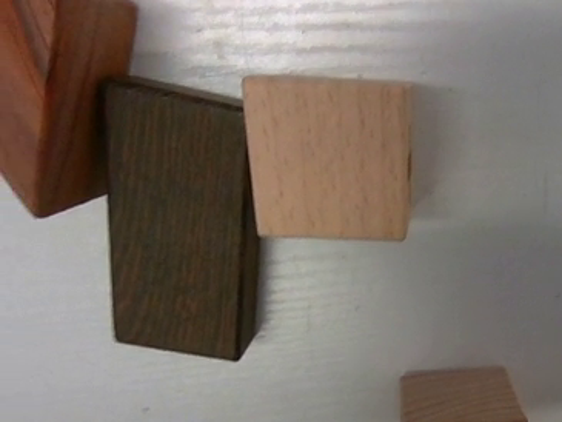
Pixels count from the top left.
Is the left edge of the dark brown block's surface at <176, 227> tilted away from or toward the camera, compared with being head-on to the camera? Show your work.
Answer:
Normal (right, down, forward): [-0.22, 0.21, -0.95]
Result: away from the camera
